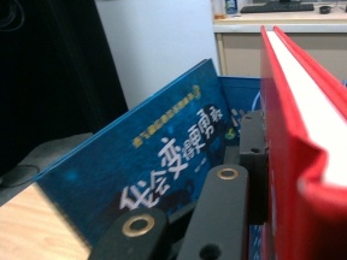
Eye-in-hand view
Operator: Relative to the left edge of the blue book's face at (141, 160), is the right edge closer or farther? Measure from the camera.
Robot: Farther
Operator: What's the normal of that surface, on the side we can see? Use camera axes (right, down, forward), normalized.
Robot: [0.75, -0.06, -0.65]
